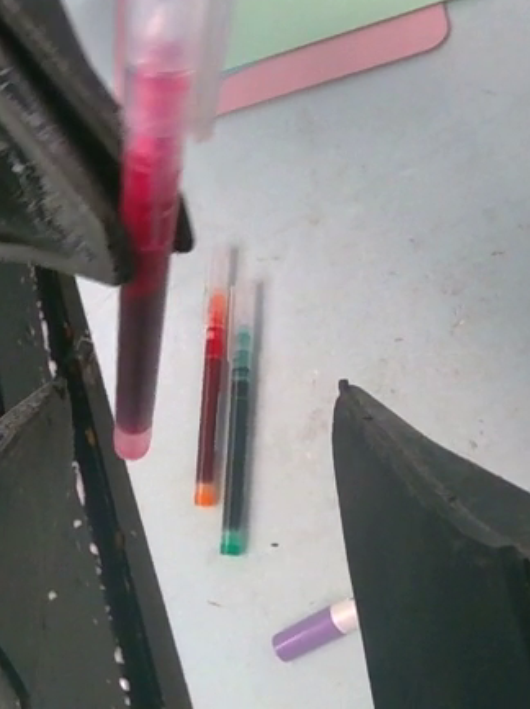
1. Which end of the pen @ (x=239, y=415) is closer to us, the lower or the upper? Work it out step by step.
Ends: lower (x=232, y=554); upper (x=245, y=281)
Axis, upper to lower (right, down, forward): (-0.04, 0.95, -0.32)
Result: lower
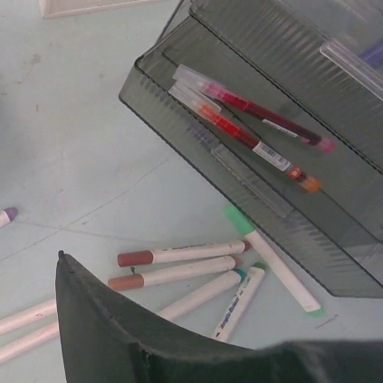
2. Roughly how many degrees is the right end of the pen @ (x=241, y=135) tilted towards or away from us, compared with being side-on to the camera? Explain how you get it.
Ends: right (x=318, y=189); left (x=173, y=86)
Axis, left to right (right, down, forward): (0.76, 0.64, 0.14)
Result: 8° away
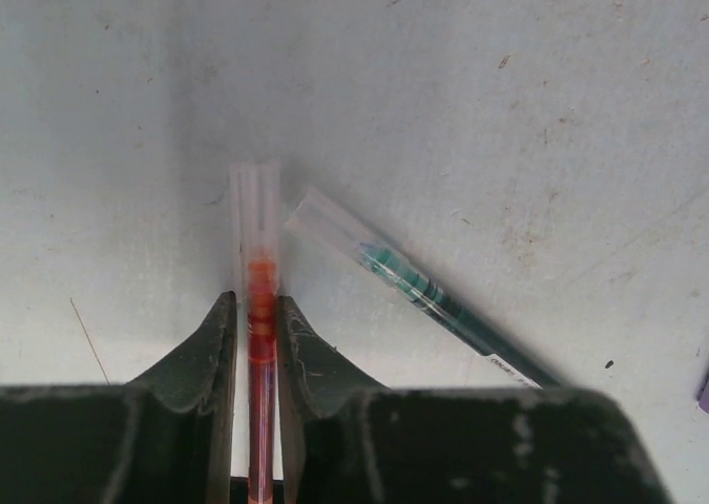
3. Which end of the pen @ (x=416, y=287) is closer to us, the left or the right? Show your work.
Ends: right (x=553, y=392); left (x=301, y=199)
Axis, left to right (right, down, forward): (0.74, 0.57, 0.35)
Result: left
